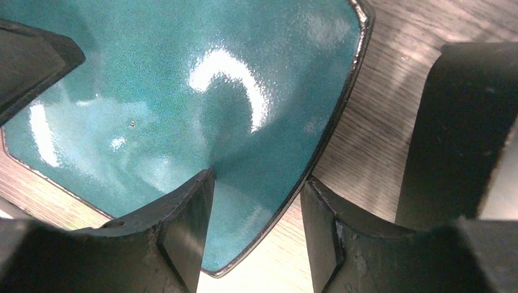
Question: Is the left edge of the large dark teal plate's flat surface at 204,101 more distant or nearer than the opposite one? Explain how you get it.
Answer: Normal (right, down, forward): [-0.27, 0.40, -0.88]
Result: More distant

